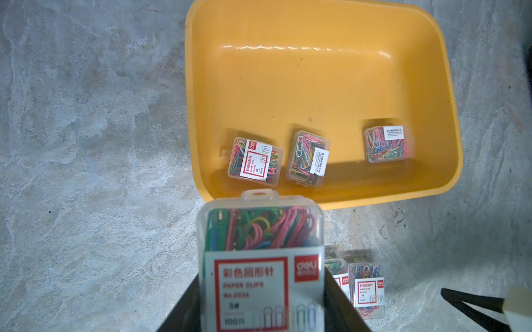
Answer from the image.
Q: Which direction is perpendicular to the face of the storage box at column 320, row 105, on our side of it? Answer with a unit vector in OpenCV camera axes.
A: (0.18, -0.10, -0.98)
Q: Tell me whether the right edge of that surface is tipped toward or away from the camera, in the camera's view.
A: Away.
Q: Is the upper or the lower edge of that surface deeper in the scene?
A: Upper.
